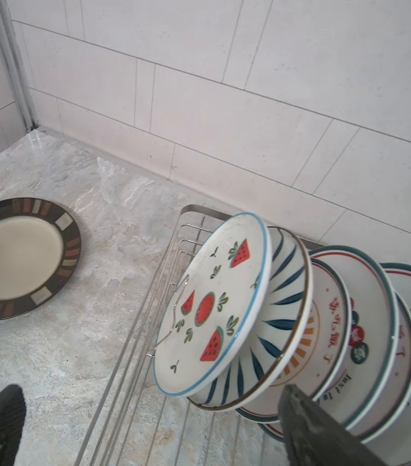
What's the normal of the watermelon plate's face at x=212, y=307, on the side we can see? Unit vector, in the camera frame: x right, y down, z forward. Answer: [-0.82, -0.50, -0.28]
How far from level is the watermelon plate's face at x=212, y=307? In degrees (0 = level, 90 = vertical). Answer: 71 degrees.
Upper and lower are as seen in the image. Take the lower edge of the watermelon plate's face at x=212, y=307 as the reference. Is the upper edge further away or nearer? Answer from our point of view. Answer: Further away.
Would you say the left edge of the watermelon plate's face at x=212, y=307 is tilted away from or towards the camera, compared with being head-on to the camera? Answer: Away.
